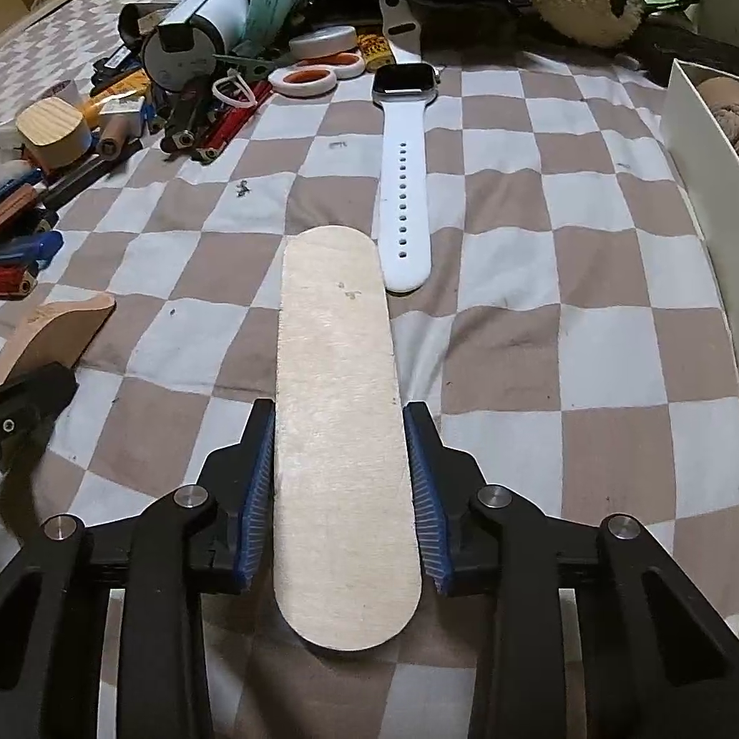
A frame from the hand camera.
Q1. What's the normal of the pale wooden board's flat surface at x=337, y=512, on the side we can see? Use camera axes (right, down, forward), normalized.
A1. x=0.02, y=-0.50, z=-0.87

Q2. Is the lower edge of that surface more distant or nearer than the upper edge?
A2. nearer

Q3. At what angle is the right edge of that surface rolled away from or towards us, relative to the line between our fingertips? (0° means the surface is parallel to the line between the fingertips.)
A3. towards us by 2 deg

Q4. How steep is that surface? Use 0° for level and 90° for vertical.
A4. 7 deg

